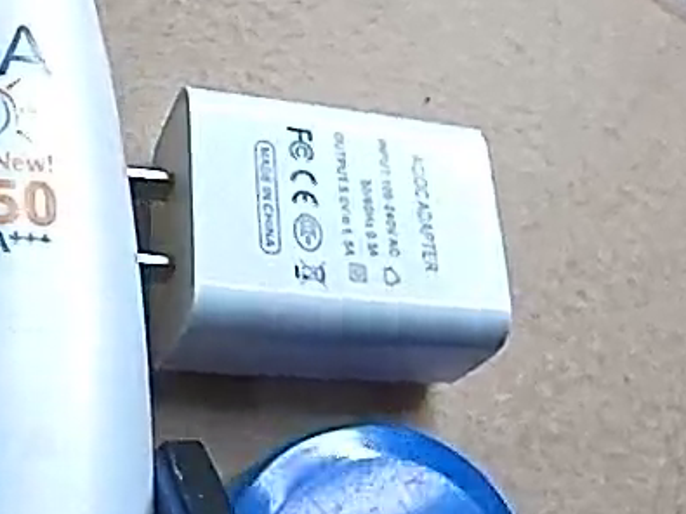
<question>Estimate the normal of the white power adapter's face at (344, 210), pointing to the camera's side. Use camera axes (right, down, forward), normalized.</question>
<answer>x=0.41, y=-0.41, z=-0.82</answer>
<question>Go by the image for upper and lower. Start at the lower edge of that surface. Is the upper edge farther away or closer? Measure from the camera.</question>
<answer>farther away</answer>
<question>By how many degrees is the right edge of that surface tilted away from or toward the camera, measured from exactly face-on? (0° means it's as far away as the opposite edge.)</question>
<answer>27 deg away</answer>
